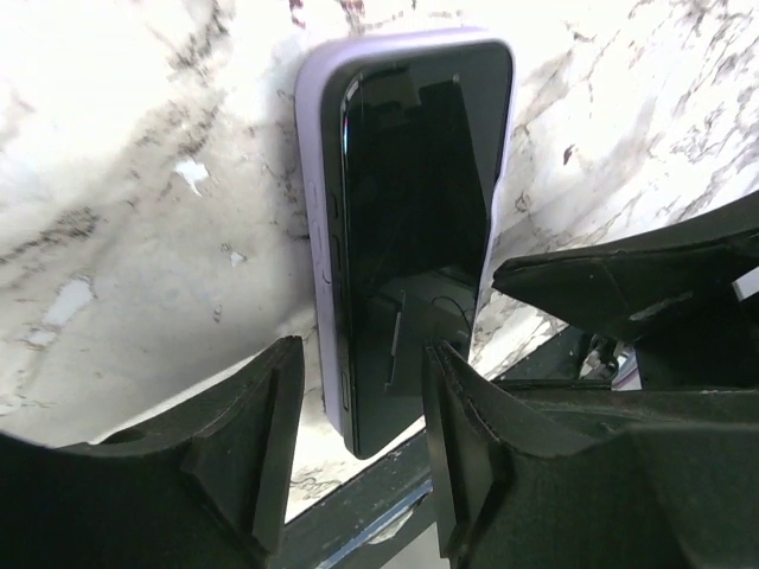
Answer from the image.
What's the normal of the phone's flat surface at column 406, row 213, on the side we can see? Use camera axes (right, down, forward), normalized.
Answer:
(0.63, 0.43, -0.65)
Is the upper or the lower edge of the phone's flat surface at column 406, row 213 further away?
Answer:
Lower
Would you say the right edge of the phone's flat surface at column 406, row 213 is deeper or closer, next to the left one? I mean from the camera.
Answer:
Deeper
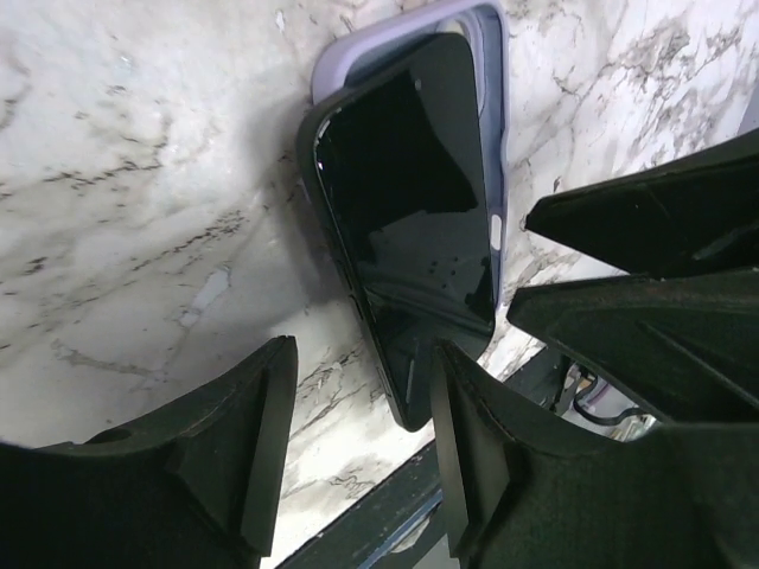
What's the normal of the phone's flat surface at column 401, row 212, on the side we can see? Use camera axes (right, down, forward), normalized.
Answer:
(0.72, 0.34, -0.61)
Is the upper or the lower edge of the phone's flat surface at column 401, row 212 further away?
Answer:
Lower
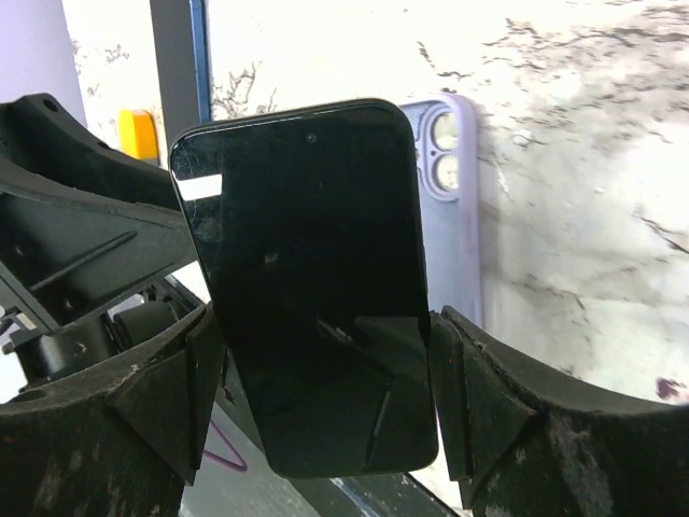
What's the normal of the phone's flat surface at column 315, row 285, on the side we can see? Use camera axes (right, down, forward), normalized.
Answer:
(-0.05, 0.39, -0.92)
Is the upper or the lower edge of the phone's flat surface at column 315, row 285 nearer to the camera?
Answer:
Upper
